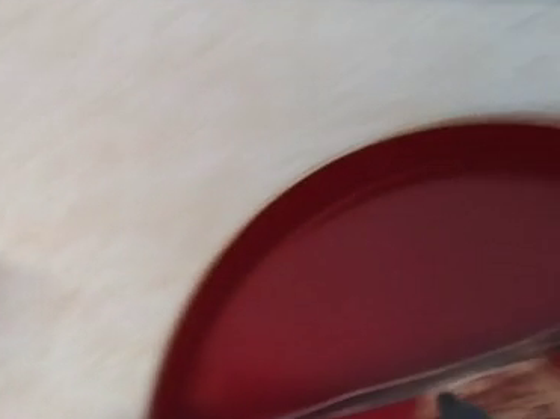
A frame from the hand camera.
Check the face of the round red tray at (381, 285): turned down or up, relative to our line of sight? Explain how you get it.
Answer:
Normal (right, down, forward): (-0.13, -0.50, -0.86)
Result: up
